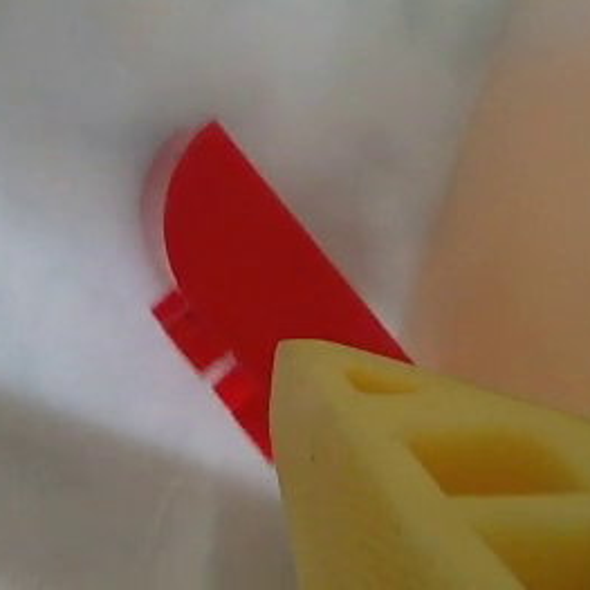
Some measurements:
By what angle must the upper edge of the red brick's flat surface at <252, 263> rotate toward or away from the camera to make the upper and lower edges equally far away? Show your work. Normal (right, down, forward): [0.22, 0.21, -0.95]
Result: turn it away from the camera by 11 degrees
